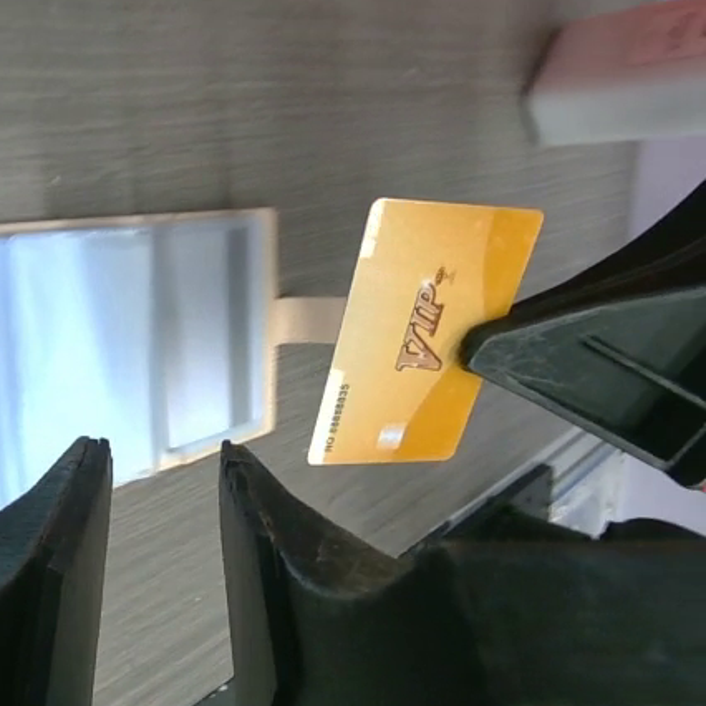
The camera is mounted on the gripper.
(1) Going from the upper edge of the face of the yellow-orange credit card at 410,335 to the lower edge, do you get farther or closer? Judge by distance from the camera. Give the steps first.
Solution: Normal (right, down, forward): [0.43, 0.42, -0.80]
Result: farther
